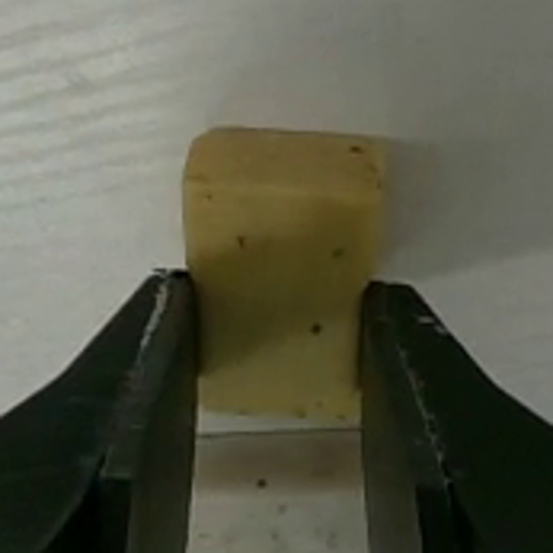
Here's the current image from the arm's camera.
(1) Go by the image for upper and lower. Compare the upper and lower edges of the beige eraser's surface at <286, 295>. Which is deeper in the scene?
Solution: the lower edge
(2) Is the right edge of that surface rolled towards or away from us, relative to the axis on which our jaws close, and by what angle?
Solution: towards us by 7 degrees
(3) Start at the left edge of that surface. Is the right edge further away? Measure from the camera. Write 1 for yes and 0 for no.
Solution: 0
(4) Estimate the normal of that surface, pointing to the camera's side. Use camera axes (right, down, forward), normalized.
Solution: x=-0.13, y=0.63, z=-0.77
